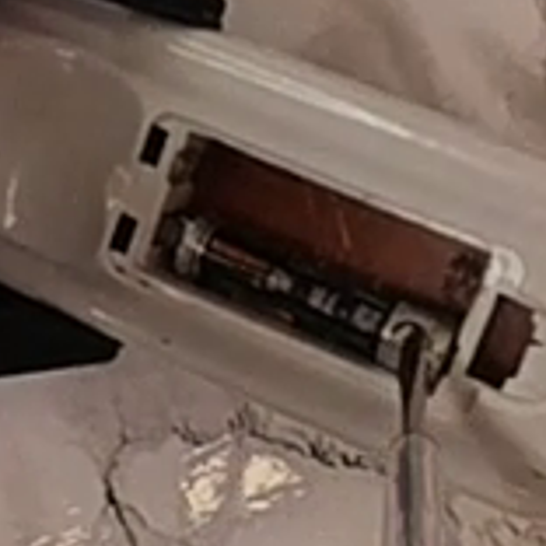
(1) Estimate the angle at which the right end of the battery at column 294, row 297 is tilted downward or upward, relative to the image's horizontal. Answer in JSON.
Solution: {"direction": "down", "degrees": 22}
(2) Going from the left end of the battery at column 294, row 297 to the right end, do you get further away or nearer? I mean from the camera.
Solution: nearer
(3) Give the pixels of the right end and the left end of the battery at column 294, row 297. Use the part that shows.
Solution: column 427, row 350 and column 162, row 242
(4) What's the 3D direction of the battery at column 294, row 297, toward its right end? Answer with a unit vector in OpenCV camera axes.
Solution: [0.90, 0.37, -0.25]
